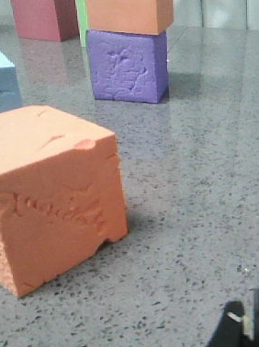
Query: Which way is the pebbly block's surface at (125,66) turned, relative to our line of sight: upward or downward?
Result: Down.
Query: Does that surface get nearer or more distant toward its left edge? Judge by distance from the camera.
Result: More distant.
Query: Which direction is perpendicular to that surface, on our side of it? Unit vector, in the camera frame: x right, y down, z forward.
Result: [-0.27, 0.47, -0.84]
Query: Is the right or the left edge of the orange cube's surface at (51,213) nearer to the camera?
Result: Left.
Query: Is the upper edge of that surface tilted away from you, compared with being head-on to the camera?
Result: No.
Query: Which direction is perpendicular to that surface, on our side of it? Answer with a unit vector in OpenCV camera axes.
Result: [0.64, 0.30, -0.71]
